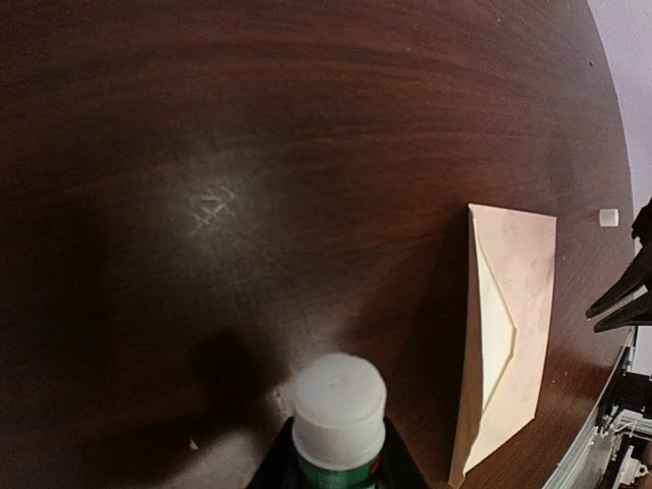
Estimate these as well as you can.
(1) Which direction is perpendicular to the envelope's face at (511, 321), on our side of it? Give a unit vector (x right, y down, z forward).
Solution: x=0.52, y=0.01, z=-0.85
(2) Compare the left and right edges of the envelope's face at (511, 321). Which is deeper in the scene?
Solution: The right edge.
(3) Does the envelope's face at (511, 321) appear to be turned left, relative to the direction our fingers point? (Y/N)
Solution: N
